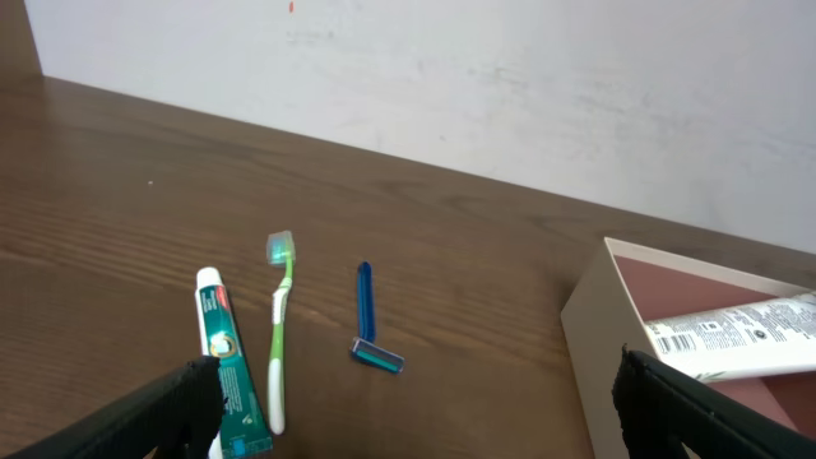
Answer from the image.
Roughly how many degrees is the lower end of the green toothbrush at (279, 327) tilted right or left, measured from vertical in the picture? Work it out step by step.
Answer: Ends: lower (271, 434); upper (286, 231)
Result: 4 degrees left
